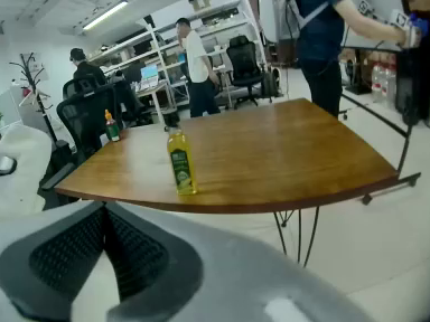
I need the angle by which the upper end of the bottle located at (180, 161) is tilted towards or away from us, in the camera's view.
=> 32 deg towards us
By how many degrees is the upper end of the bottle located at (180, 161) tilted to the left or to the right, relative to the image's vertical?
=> 11 deg to the left
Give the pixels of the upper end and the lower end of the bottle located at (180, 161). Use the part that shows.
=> (174, 129) and (186, 195)
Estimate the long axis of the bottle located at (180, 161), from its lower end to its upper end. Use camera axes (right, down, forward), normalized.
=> (-0.09, -0.85, -0.53)
